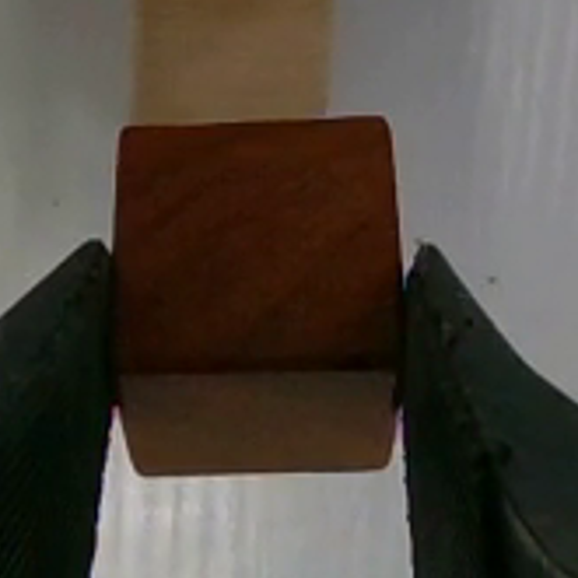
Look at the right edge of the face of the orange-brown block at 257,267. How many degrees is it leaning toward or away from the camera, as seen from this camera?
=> Toward the camera by 1°
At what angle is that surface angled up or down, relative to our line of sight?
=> Up by 17°
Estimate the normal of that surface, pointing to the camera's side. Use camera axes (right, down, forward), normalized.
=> x=0.00, y=-0.28, z=-0.96
